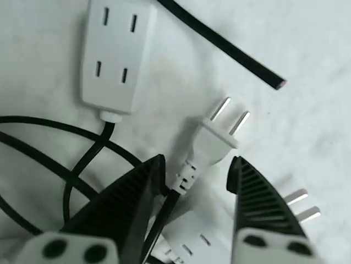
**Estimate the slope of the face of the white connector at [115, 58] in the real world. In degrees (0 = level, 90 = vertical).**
1°

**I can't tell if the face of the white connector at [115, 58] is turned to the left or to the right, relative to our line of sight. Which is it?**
to the left

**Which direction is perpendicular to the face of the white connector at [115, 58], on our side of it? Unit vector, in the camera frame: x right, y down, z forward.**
x=-0.08, y=0.24, z=-0.97

